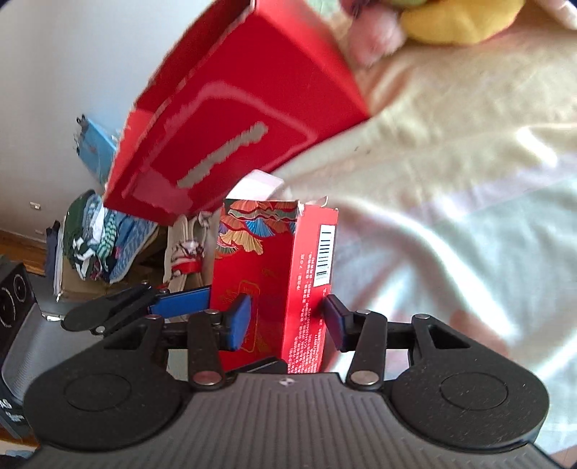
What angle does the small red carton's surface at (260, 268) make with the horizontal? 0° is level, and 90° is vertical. 7°
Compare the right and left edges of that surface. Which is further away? left
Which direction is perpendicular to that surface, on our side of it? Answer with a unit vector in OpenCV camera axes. x=-0.67, y=-0.09, z=-0.74
